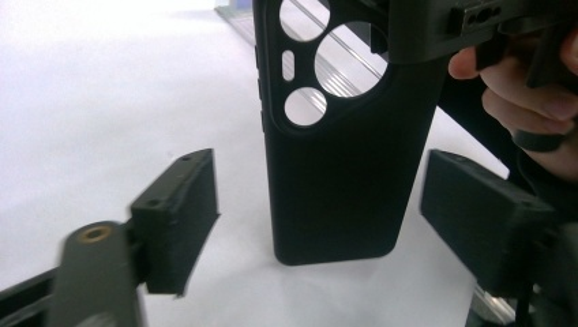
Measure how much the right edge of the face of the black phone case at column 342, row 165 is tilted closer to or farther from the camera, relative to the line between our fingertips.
farther by 5°
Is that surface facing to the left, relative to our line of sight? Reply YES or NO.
NO
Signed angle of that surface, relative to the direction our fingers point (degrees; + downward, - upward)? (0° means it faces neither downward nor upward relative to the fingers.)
19
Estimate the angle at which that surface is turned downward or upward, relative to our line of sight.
down by 38°
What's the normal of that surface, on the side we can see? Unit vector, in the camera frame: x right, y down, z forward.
[0.08, 0.59, -0.80]
